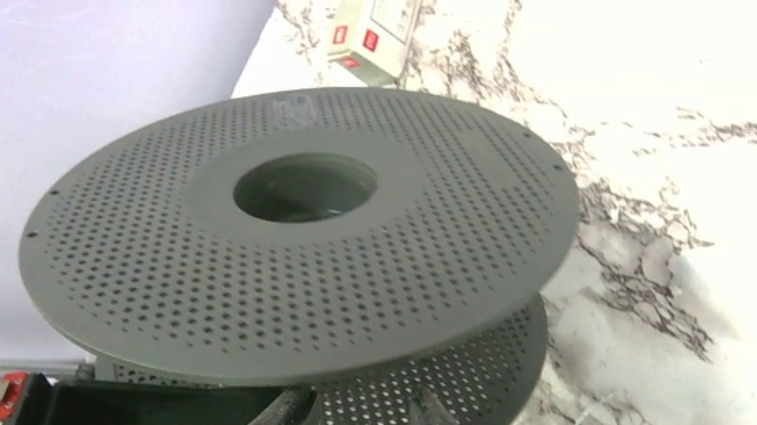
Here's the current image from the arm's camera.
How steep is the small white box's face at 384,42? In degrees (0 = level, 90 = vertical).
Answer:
88 degrees
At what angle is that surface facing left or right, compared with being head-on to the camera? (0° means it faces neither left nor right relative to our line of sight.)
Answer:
right by 44 degrees
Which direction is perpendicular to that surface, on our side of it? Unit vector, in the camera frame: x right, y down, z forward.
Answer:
[0.69, 0.18, -0.70]
